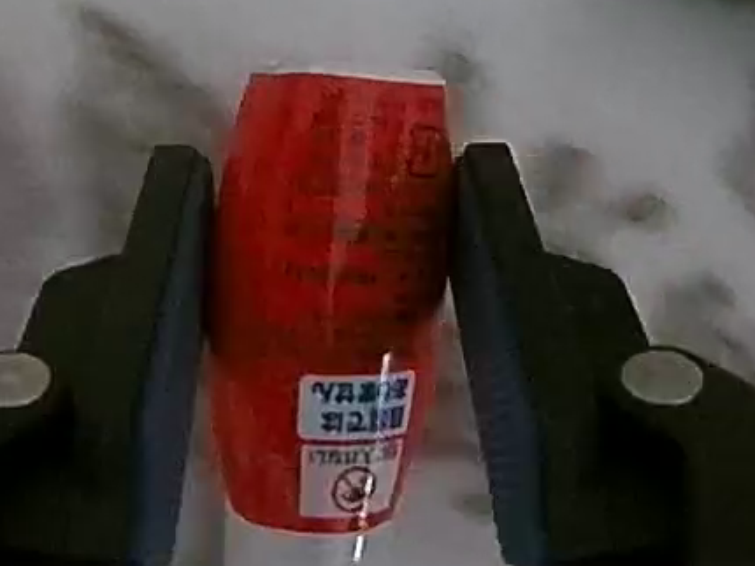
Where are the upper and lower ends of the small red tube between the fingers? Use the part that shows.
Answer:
[341, 74] and [307, 533]
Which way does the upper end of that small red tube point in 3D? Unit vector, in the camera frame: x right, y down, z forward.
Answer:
(0.07, -0.99, -0.13)
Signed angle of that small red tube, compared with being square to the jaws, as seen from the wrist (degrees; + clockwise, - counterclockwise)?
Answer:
4
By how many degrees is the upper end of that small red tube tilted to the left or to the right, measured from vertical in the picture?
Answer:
Right by 4°.
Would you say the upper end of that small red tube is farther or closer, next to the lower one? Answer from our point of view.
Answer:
Closer.
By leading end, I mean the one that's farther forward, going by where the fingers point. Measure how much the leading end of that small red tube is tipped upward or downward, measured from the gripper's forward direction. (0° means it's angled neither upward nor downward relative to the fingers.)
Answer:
Up by 62°.
